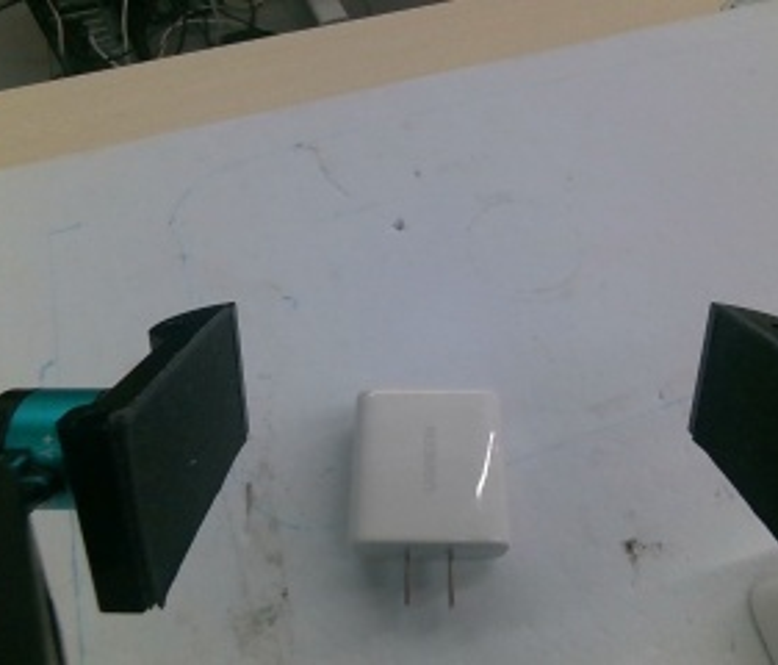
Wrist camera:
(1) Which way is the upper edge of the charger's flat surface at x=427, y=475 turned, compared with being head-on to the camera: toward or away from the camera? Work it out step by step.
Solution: Normal (right, down, forward): (-0.01, -0.52, -0.86)
Result: Away from the camera.
